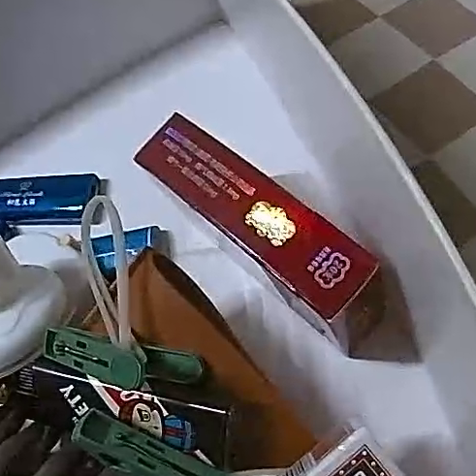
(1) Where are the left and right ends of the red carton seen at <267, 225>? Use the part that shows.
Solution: <154, 132> and <377, 323>
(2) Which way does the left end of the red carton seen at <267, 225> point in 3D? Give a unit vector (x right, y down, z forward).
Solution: [-0.68, -0.60, 0.43]
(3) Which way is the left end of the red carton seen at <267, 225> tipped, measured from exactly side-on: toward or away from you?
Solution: away
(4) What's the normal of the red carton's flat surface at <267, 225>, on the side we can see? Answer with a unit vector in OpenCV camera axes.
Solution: [-0.28, -0.34, -0.89]
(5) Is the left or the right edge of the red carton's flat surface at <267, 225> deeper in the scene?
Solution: left
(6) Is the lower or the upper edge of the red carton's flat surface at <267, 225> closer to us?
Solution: lower
